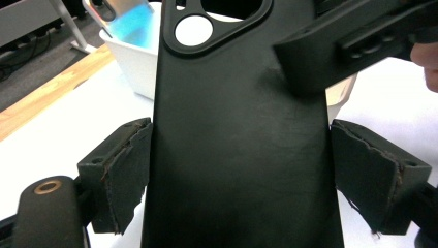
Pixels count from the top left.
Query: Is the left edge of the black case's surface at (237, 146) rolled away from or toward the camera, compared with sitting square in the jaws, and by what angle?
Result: 0 degrees
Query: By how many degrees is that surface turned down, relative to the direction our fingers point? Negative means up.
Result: -28
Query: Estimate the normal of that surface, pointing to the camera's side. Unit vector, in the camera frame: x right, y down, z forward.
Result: [-0.01, -0.19, -0.98]
